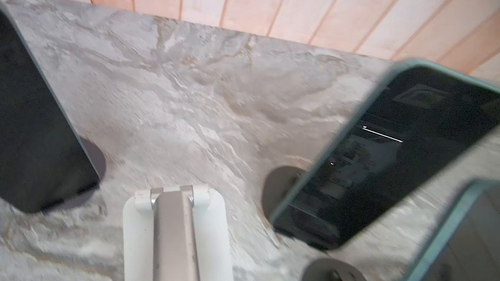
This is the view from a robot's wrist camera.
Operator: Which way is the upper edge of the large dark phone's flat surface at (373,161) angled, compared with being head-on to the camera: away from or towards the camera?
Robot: Towards the camera.
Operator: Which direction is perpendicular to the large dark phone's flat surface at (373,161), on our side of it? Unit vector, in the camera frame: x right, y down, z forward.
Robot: (-0.05, 0.44, -0.89)
